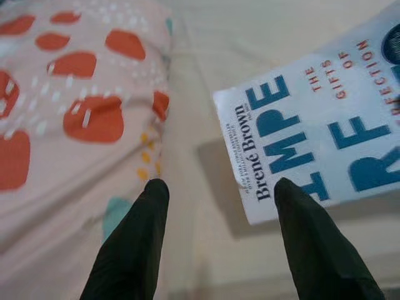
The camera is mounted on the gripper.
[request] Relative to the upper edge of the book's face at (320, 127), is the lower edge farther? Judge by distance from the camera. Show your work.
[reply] Normal (right, down, forward): [-0.51, -0.18, -0.84]
Result: No
